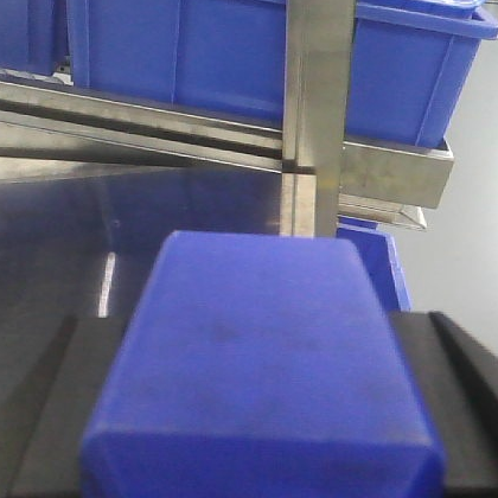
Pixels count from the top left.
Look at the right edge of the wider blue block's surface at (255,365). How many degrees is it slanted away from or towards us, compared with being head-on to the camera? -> 0°.
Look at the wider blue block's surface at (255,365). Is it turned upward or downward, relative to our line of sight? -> Upward.
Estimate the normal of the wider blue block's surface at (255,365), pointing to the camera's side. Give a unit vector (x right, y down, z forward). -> [0.00, -0.87, -0.49]
